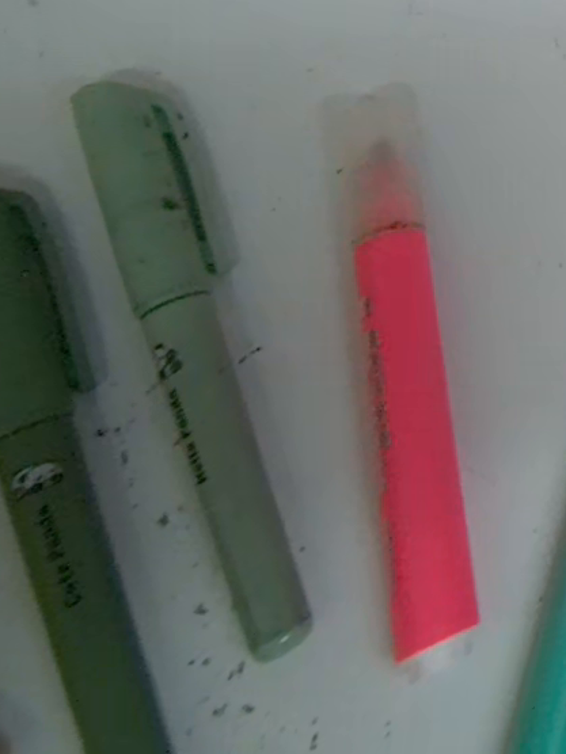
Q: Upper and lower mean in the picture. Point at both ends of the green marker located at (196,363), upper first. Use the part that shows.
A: (113,79) and (281,655)
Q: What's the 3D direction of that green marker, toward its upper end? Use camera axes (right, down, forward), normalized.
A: (-0.34, -0.91, 0.22)
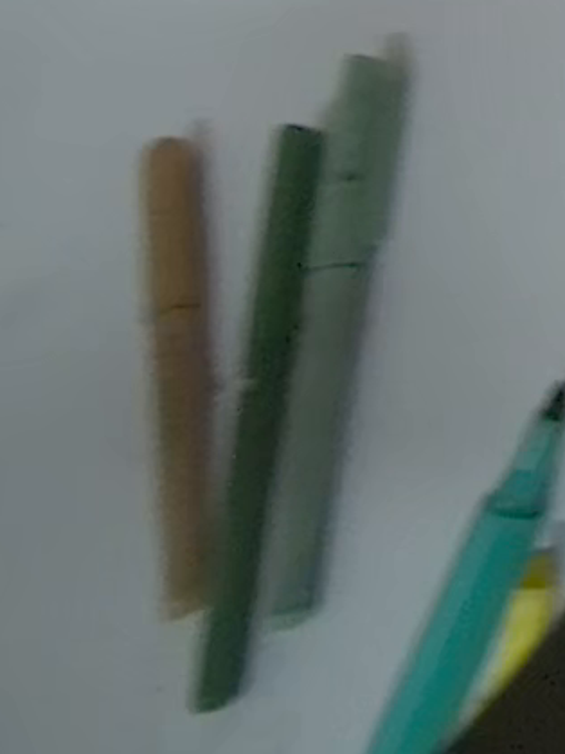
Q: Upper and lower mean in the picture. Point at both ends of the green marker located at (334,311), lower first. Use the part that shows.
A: (282,626) and (378,44)
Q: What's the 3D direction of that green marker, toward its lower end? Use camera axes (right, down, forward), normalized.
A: (-0.04, 1.00, -0.05)
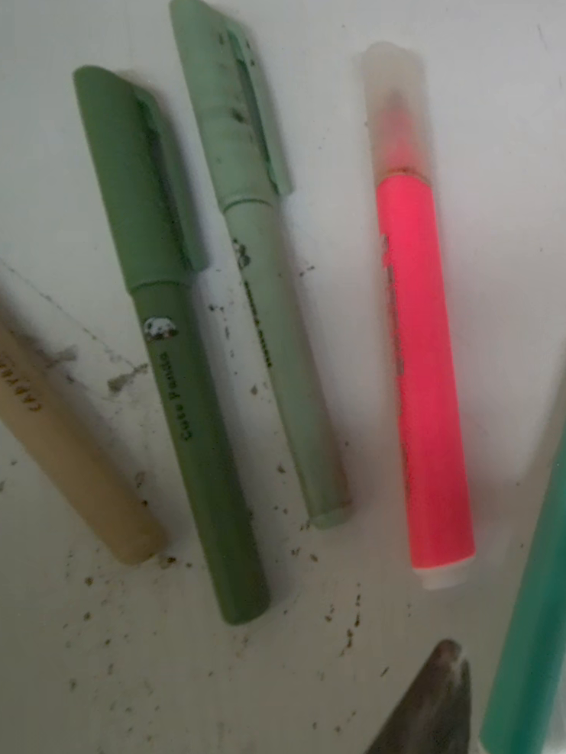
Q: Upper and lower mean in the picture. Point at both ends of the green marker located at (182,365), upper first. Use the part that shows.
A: (110,68) and (244,622)
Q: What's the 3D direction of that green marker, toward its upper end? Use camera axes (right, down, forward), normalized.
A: (-0.23, -0.95, 0.23)
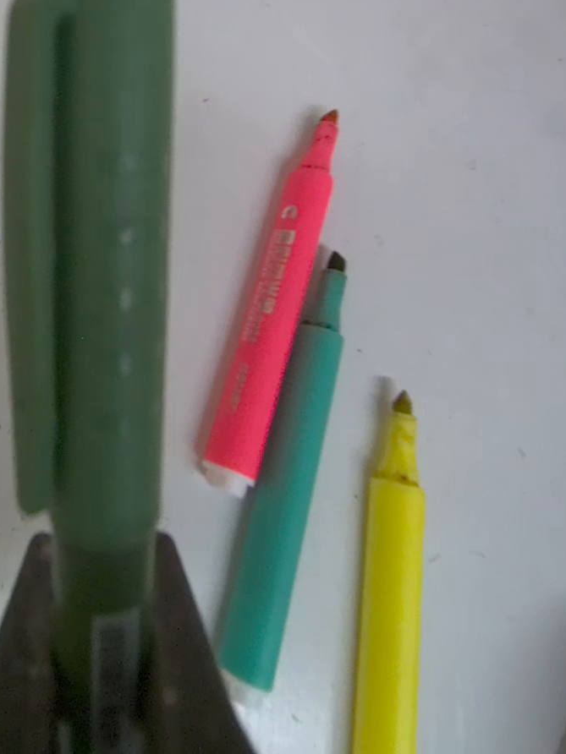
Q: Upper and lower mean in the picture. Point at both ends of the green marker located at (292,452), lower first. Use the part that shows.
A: (241,683) and (336,252)
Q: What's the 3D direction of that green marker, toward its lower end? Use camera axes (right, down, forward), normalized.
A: (-0.26, 0.95, -0.17)
